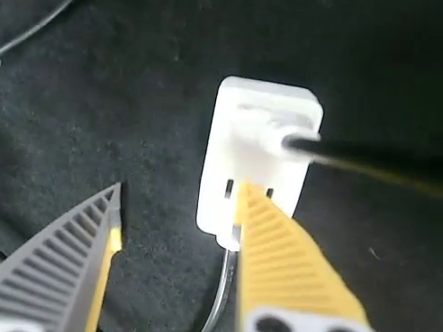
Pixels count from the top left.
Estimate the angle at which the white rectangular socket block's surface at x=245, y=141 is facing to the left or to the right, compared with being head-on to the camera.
11 degrees to the left

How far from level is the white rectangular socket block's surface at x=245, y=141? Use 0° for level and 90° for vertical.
11 degrees

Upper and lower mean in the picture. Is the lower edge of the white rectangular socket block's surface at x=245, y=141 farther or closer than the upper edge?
Farther

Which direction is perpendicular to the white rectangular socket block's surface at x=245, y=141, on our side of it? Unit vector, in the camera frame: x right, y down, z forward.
[-0.24, 0.26, -0.93]

